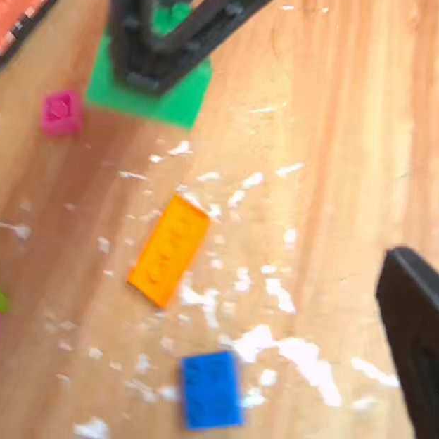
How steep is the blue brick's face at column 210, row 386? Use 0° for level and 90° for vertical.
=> 2 degrees
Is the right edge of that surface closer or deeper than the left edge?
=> closer
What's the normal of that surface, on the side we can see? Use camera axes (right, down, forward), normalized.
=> [-0.19, -0.28, -0.94]
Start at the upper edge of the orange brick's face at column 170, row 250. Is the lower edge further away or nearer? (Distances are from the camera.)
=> nearer
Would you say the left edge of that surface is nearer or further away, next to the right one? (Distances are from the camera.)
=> further away
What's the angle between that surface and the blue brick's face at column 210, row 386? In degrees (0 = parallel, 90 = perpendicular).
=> 2 degrees
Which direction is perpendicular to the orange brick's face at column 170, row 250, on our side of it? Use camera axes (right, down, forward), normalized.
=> [-0.17, -0.31, -0.93]
